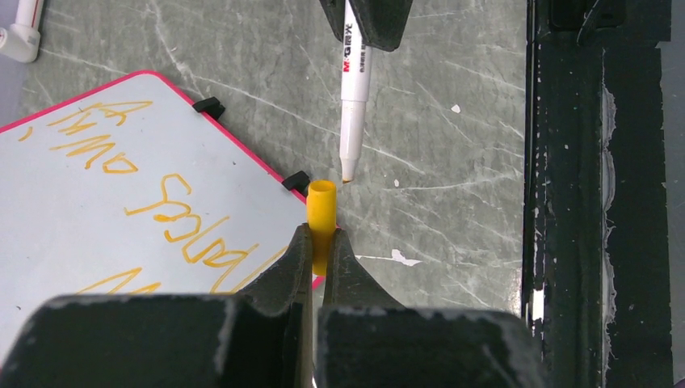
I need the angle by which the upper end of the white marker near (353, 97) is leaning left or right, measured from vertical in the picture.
2° right.
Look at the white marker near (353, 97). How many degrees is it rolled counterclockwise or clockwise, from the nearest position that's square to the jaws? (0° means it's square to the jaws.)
1° clockwise.
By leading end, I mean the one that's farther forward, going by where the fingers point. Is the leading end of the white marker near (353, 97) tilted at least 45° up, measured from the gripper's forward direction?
Yes.
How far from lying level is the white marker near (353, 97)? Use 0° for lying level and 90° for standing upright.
27°.
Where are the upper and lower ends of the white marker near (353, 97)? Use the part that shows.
(357, 0) and (350, 182)
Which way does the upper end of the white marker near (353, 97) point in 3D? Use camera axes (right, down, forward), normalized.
[0.03, -0.94, -0.35]
